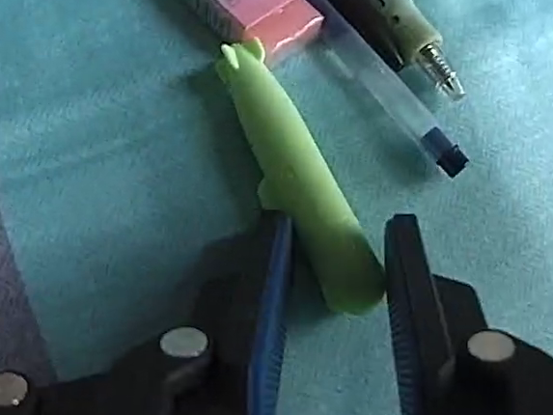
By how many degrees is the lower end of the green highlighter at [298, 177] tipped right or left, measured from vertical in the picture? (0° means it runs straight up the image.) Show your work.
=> Ends: lower [366, 311]; upper [234, 40]
Result: 26 deg right
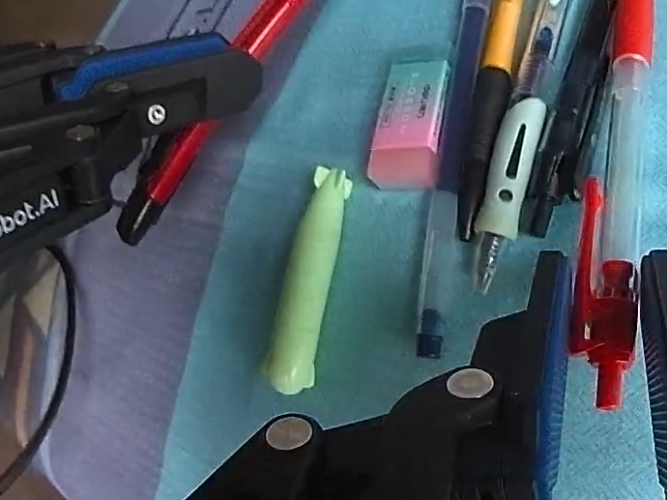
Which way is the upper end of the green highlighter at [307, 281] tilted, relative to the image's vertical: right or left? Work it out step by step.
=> Ends: upper [336, 168]; lower [285, 394]
Result: right
